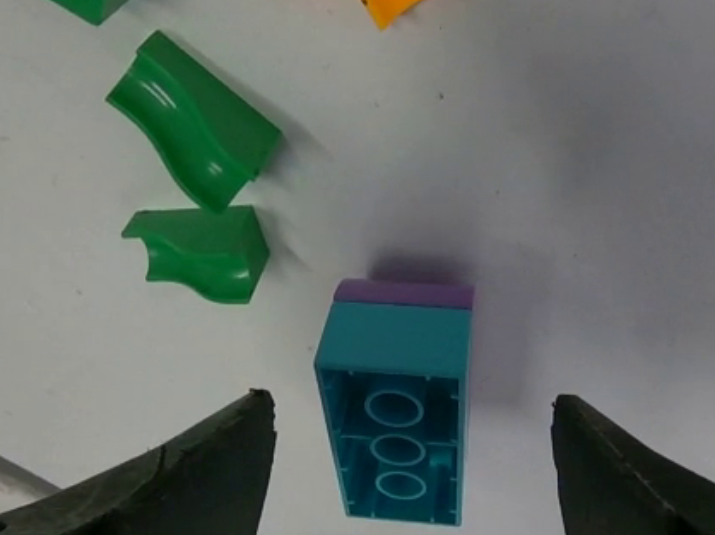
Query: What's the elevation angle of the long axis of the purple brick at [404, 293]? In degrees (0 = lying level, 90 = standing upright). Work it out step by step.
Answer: Ends: right [473, 298]; left [334, 289]
Axis, left to right (right, down, forward): x=0.98, y=0.06, z=-0.20
Up: x=-0.19, y=0.65, z=-0.73
Result: 0 deg
